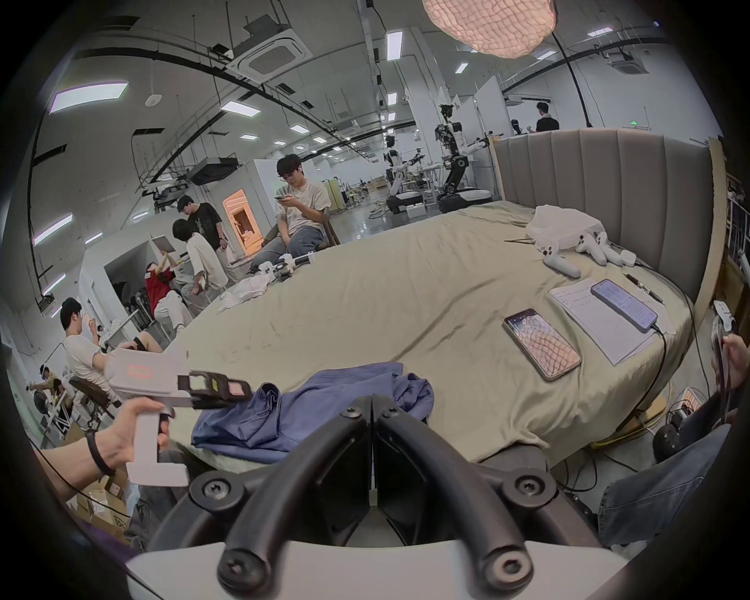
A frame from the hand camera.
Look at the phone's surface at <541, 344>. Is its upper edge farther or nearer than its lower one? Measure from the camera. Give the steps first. Normal (right, down, forward): [-0.31, -0.82, -0.48]
Result: farther
